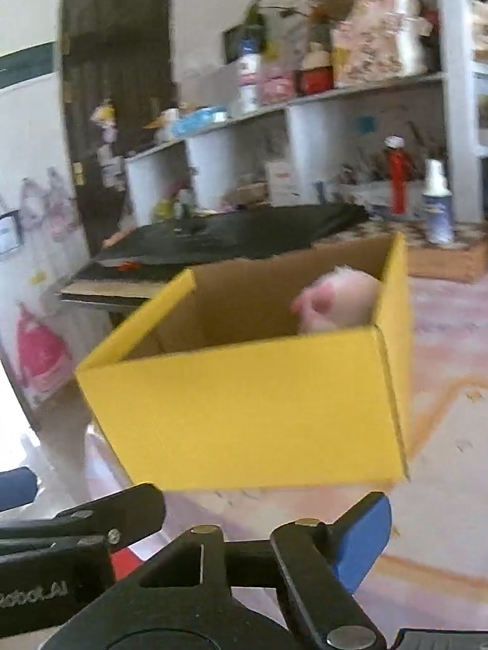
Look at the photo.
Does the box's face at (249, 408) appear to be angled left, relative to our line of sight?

Yes

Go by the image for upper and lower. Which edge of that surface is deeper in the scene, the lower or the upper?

The lower edge

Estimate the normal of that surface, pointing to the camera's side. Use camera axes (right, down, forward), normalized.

(-0.33, 0.45, -0.83)

